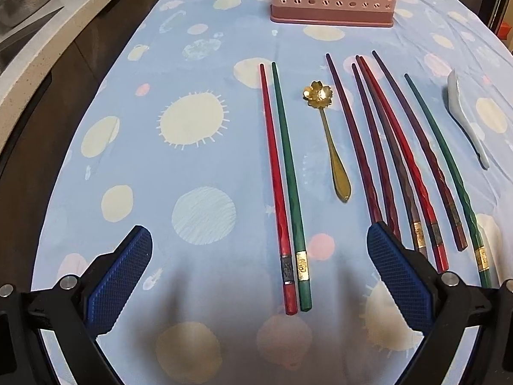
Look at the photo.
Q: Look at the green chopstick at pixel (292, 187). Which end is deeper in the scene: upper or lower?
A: the upper end
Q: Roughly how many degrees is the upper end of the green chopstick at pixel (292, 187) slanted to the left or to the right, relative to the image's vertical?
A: to the left by 8°
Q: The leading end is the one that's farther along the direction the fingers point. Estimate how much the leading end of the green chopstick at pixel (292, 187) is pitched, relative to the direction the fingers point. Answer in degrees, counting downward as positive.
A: -40
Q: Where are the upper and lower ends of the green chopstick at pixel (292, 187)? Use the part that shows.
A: (272, 62) and (306, 311)
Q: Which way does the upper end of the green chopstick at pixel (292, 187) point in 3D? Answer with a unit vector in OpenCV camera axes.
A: [-0.06, -0.90, 0.43]
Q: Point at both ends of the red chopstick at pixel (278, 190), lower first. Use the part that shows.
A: (292, 314) and (261, 64)
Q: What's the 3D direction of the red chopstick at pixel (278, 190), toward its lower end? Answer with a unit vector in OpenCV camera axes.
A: [0.07, 0.90, -0.43]
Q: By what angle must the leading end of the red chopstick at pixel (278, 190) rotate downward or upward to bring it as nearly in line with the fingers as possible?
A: turn it downward by 39°
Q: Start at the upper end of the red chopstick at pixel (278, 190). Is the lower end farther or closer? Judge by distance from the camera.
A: closer
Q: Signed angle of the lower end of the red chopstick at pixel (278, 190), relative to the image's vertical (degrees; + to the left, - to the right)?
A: -7
